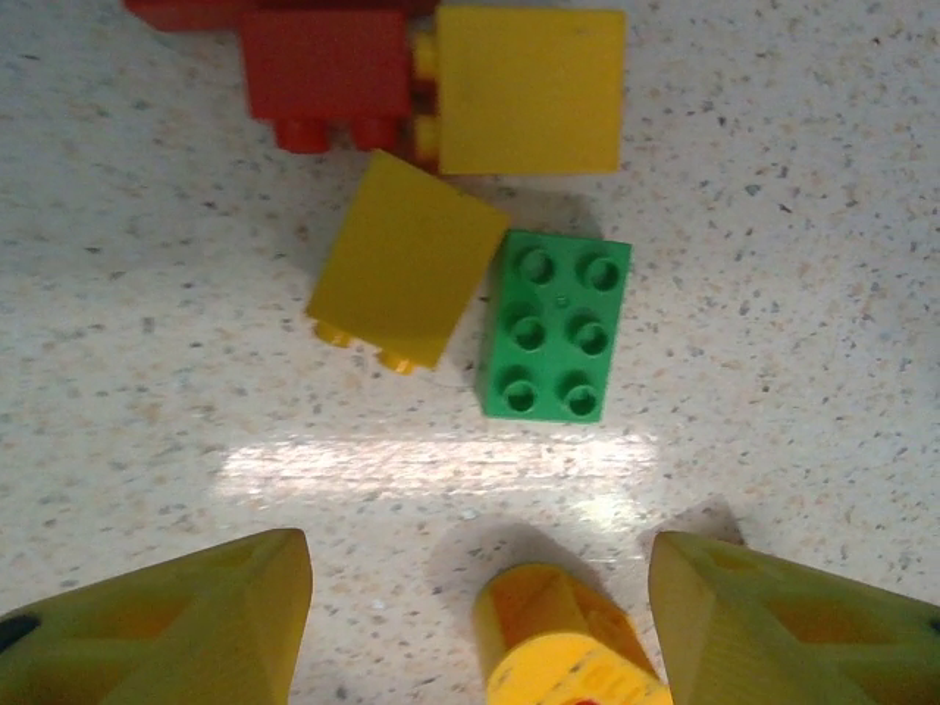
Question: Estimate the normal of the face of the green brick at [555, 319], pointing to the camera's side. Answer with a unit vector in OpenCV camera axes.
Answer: x=0.14, y=0.25, z=-0.96

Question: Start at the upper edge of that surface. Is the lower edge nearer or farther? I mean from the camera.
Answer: farther

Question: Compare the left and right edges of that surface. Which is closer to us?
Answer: left

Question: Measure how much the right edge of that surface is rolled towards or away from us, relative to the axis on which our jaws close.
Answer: 9 deg away

